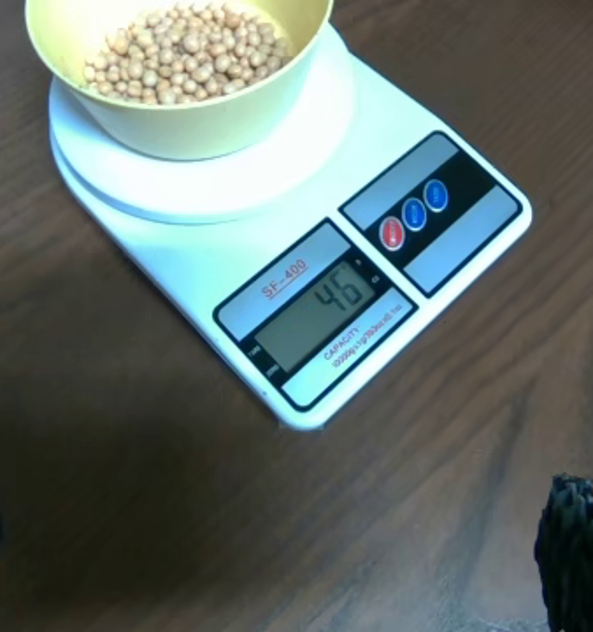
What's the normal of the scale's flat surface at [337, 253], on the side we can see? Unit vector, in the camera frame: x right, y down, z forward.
[0.11, -0.33, -0.94]

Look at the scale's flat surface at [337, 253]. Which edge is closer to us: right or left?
The left edge.

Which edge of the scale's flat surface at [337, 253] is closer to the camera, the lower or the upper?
The lower edge.

